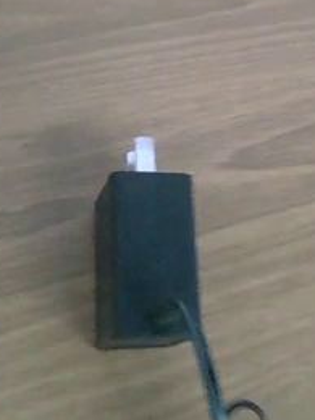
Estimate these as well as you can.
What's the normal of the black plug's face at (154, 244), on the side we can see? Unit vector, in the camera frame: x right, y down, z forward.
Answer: (0.22, -0.29, -0.93)
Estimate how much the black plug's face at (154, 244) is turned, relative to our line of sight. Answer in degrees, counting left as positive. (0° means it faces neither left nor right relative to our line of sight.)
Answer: -13
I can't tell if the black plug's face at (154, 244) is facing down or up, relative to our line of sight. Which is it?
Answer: Up.
